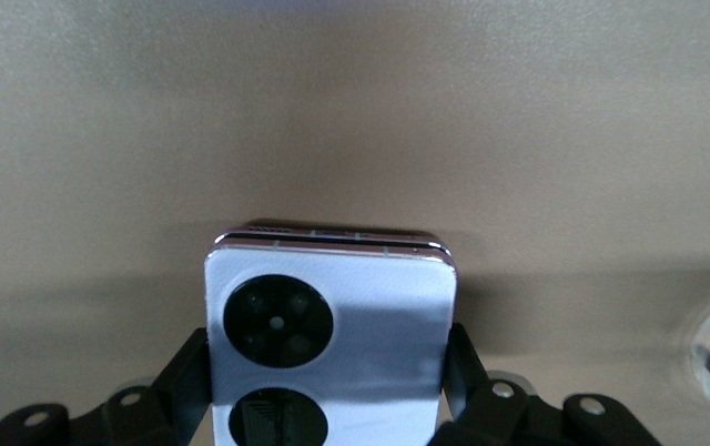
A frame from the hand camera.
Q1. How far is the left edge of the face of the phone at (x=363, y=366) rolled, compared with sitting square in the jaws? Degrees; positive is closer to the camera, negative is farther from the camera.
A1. 0

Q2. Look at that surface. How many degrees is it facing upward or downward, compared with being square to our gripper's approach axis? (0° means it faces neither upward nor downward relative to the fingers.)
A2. 7 deg down

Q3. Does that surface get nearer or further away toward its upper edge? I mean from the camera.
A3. Nearer

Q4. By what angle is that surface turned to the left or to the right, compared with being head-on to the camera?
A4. 2 deg right

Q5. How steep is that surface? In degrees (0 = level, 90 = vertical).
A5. 8 deg

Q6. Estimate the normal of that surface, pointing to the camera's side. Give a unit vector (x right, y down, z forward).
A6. [0.01, 0.33, -0.94]

